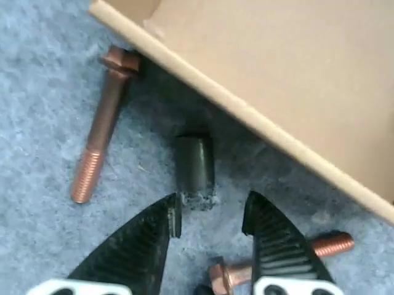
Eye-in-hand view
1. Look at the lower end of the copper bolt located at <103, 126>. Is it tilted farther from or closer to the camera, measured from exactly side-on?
Farther
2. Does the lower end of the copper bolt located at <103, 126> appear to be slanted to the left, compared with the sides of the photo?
Yes
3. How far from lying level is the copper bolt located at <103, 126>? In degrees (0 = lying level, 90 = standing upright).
5 degrees
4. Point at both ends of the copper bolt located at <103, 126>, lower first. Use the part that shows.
<80, 203> and <125, 49>
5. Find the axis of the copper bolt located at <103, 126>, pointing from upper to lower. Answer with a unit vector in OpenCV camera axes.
[-0.35, 0.90, 0.24]
